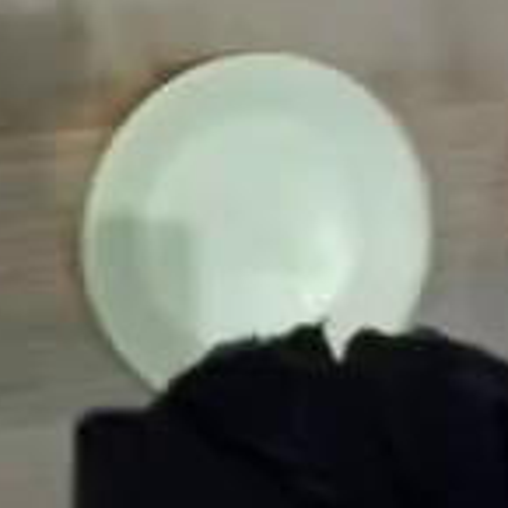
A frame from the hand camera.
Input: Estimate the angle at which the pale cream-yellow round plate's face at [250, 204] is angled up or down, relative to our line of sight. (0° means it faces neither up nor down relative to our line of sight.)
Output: Down by 4 degrees
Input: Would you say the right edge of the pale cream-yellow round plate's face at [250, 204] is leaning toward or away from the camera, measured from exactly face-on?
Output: Away from the camera
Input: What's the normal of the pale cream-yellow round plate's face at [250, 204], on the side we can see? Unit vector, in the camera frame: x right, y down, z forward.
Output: (0.34, 0.11, -0.93)
